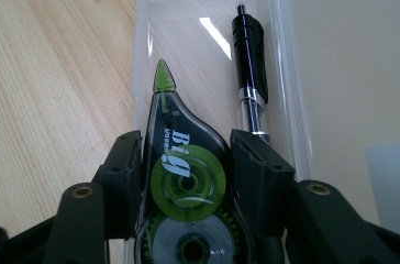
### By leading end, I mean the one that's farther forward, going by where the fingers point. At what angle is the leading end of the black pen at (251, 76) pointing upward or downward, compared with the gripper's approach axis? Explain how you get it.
Ends: upper (245, 4); lower (256, 143)
Axis, lower to upper (right, down, forward): [-0.03, -0.98, 0.20]
Fingers: [-0.14, -0.29, 0.95]
Result: up by 61 deg

